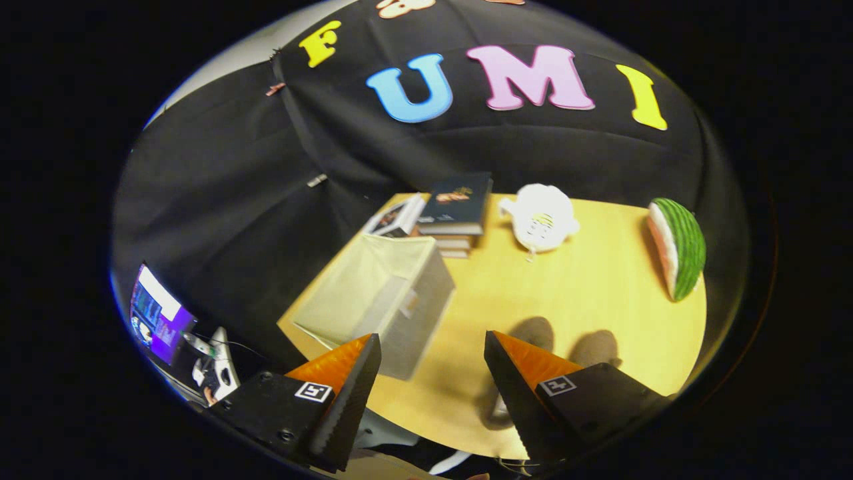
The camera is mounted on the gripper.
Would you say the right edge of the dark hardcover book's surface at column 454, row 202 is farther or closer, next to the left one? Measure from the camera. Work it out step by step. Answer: Normal (right, down, forward): (-0.36, -0.71, -0.61)
Result: closer
